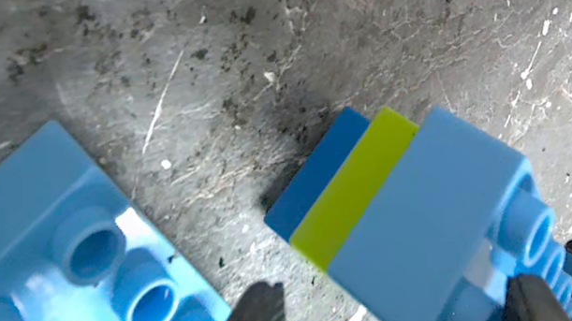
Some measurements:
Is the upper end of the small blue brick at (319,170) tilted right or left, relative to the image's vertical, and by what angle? 35 deg right
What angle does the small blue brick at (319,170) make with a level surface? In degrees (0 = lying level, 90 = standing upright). 1 deg
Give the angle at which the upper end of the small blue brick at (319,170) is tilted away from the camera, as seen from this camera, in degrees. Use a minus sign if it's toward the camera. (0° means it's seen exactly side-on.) 8
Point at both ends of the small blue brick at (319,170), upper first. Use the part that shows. (360,112) and (275,232)
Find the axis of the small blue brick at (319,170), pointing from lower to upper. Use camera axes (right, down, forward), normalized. (0.62, -0.78, 0.11)
